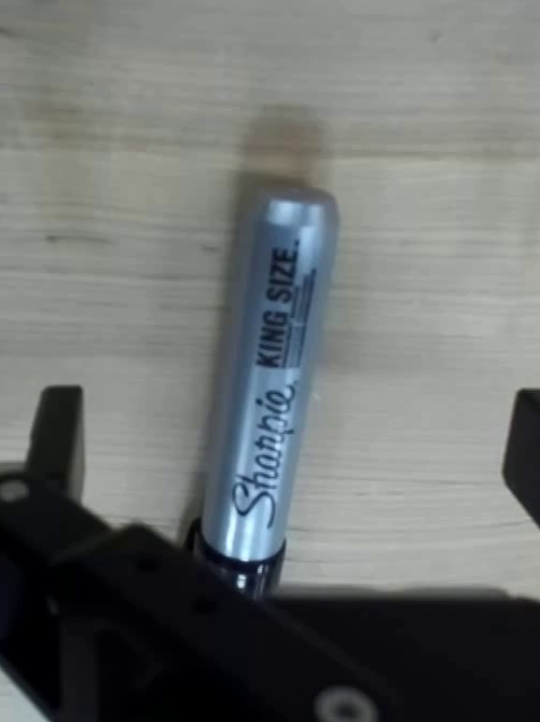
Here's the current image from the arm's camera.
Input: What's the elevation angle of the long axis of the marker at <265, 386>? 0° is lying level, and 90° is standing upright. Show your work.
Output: Ends: upper <303, 187>; lower <226, 590>
Axis, lower to upper (right, down, forward): (0.17, -0.90, -0.40)
Up: (0.10, 0.43, -0.89)
Result: 1°
